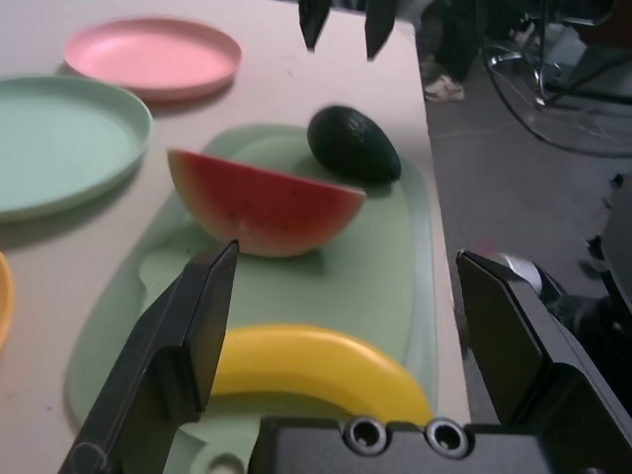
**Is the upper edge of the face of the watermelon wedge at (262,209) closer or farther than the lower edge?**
closer

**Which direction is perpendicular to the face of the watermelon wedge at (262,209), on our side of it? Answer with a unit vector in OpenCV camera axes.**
(-0.06, 0.44, -0.90)

